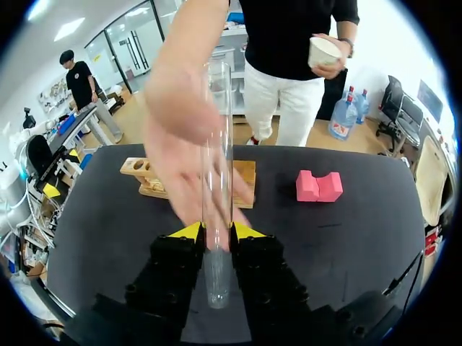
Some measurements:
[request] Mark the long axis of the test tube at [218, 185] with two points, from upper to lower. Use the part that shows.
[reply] [222, 61] and [216, 308]
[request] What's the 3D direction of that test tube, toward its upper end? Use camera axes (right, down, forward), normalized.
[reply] [0.02, -1.00, 0.06]
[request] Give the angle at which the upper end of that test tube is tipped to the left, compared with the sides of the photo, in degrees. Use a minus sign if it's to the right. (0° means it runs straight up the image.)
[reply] -2
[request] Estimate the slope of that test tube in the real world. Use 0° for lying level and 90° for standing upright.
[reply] 32 degrees
